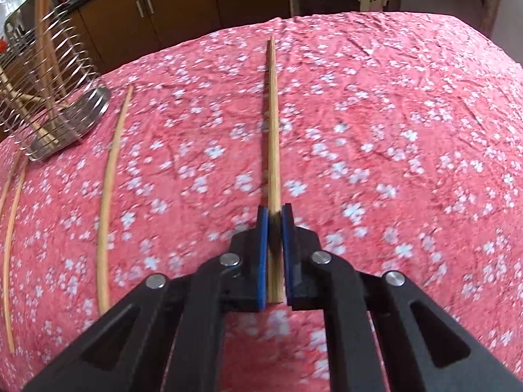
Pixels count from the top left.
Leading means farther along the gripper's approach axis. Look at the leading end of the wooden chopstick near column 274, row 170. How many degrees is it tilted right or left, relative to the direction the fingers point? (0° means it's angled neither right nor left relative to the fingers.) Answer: 1 degree left
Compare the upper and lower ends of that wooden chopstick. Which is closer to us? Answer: lower
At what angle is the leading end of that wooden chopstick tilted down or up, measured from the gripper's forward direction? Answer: 35 degrees up
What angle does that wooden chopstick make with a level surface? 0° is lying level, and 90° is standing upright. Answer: 2 degrees
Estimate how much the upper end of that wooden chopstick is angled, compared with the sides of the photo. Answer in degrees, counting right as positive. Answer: -1
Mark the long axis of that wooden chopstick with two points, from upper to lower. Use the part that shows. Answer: column 272, row 36 and column 276, row 303
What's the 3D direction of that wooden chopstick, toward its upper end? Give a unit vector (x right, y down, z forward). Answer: x=0.02, y=-0.86, z=0.50
